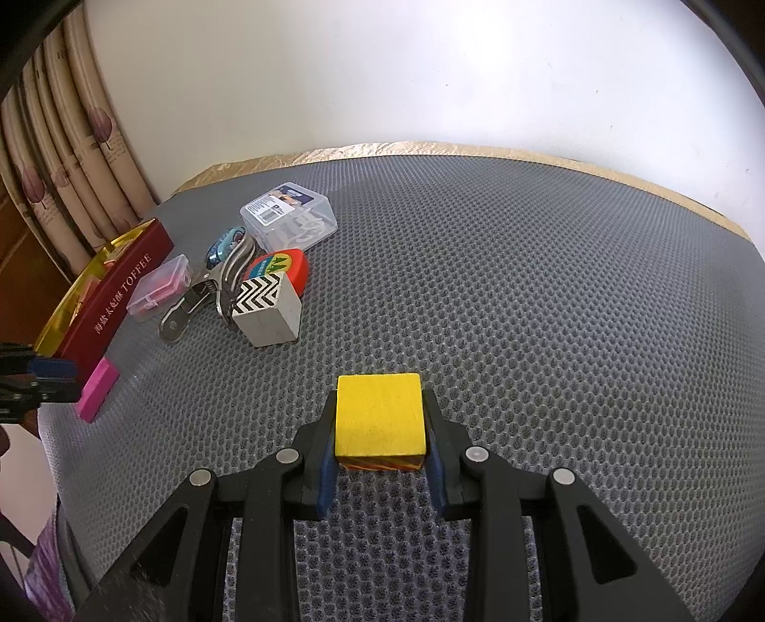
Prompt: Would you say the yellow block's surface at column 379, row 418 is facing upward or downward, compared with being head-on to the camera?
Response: upward

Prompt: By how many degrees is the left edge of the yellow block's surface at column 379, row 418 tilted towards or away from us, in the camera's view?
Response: away from us by 3°

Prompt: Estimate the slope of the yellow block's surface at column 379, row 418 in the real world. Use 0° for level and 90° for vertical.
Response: 8°

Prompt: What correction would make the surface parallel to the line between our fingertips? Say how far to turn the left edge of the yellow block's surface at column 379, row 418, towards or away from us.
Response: turn it towards us by 3°

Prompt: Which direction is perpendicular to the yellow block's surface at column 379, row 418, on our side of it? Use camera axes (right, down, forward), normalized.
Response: [-0.04, -0.65, -0.76]

